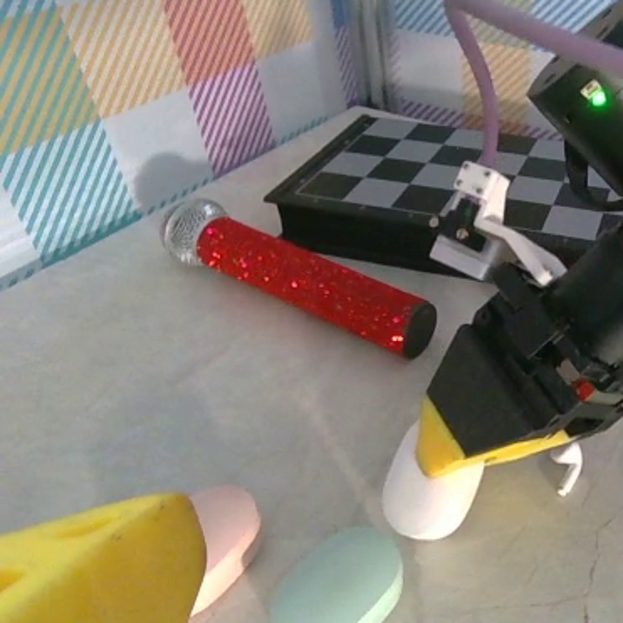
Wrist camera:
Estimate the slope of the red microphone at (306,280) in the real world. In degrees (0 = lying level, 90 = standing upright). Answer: 2 degrees
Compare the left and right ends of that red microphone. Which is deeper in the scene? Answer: left
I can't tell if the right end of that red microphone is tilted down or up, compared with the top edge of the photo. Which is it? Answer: down
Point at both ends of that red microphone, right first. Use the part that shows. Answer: (431,336) and (166,218)
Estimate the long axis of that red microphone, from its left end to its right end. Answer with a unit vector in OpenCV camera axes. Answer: (0.72, 0.36, -0.59)
